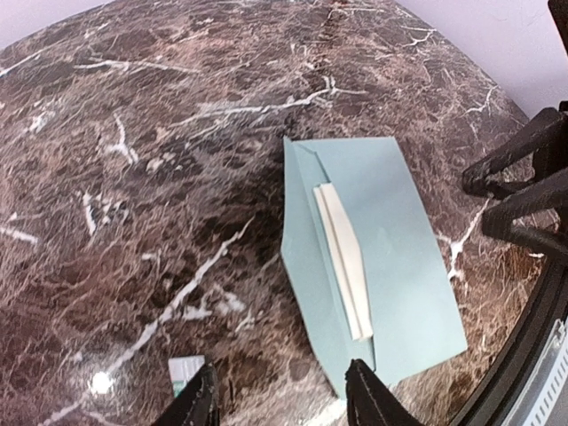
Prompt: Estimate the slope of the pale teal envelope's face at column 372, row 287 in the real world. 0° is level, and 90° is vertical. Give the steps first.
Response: Normal (right, down, forward): x=0.17, y=-0.41, z=-0.90
Up: x=0.18, y=-0.44, z=-0.88
Result: 2 degrees.

